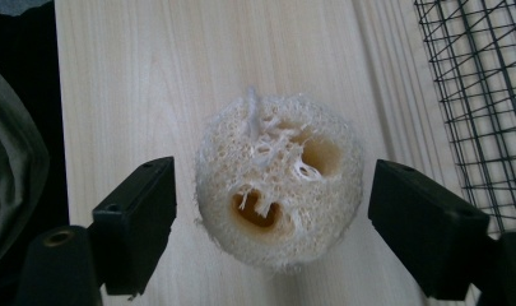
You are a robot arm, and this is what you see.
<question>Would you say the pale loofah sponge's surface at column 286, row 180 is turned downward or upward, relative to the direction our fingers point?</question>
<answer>upward</answer>
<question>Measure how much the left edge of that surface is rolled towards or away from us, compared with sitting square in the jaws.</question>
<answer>0°</answer>
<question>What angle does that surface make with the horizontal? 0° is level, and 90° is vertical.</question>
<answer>12°</answer>
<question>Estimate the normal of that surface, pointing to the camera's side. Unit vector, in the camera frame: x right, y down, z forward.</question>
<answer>[0.05, 0.06, -1.00]</answer>
